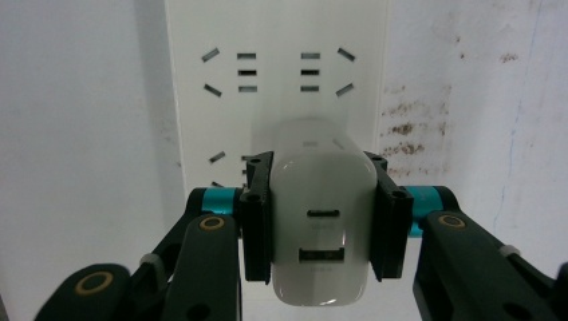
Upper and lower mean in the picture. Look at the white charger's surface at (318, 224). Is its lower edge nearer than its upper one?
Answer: no
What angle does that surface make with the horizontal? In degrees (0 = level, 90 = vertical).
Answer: 1°
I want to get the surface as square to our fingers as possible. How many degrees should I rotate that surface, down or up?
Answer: turn it down by 2°
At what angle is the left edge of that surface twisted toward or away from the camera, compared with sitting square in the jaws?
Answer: 0°
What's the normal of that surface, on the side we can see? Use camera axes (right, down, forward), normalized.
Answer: [0.00, 0.27, -0.96]
